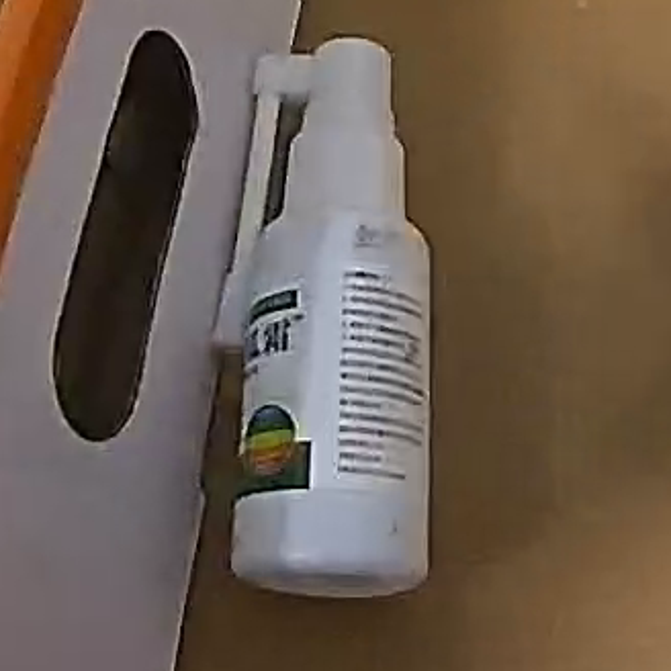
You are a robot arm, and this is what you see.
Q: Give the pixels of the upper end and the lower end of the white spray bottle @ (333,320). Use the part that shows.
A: (326,40) and (342,597)
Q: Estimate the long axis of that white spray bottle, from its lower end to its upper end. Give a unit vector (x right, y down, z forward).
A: [-0.02, -0.90, 0.43]
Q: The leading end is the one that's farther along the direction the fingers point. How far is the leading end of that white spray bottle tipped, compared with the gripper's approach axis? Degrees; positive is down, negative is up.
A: -21
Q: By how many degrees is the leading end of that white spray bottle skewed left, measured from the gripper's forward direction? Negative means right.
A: 2
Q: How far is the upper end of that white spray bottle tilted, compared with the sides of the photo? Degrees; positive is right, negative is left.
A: -2
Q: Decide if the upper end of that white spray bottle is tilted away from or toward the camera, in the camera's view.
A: away
